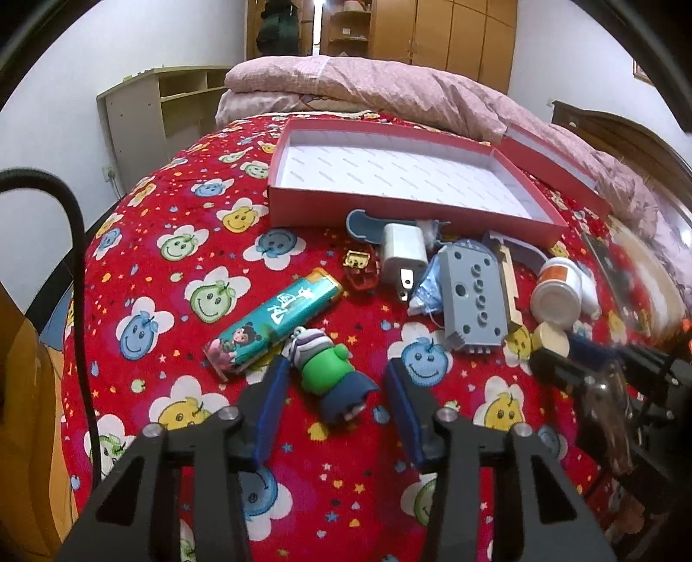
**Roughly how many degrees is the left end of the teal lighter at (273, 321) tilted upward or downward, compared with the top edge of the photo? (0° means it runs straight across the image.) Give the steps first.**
Ends: left (213, 366); right (335, 276)
Result: 36° downward

